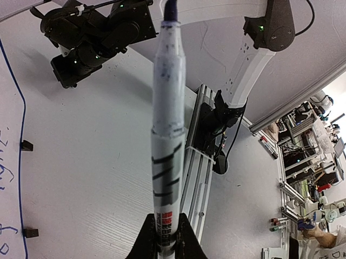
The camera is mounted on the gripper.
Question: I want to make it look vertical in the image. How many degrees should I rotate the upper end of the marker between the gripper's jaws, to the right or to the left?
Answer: Turn it 1 degree to the left.

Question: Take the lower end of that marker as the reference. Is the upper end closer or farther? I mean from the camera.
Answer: Closer.

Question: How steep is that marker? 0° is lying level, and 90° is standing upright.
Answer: 43 degrees.

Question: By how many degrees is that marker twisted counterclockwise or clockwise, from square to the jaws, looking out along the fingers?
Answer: 2 degrees clockwise.

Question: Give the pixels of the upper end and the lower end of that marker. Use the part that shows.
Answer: (170, 0) and (164, 258)

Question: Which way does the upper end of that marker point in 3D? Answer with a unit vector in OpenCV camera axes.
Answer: x=0.03, y=-0.95, z=-0.30

